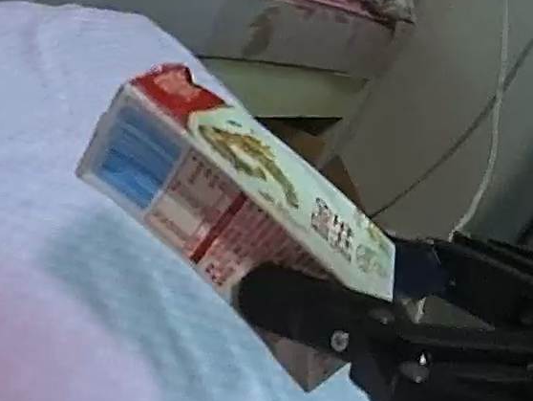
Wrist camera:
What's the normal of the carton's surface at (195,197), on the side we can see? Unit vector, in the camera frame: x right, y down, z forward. (-0.18, 0.36, -0.91)
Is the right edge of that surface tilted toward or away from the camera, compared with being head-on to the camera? Toward
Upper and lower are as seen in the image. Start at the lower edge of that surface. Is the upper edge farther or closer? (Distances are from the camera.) Closer
